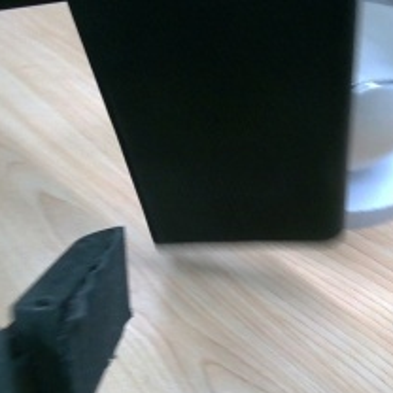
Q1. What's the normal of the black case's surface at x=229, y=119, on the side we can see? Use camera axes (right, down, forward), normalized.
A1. x=-0.14, y=0.59, z=-0.80

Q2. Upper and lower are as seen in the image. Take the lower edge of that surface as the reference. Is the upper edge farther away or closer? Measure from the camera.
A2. closer

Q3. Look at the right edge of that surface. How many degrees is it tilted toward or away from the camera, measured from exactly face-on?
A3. 5° toward

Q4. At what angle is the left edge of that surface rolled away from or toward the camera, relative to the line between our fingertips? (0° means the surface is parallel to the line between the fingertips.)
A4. 4° away

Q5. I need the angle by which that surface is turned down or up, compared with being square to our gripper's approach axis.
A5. 22° down

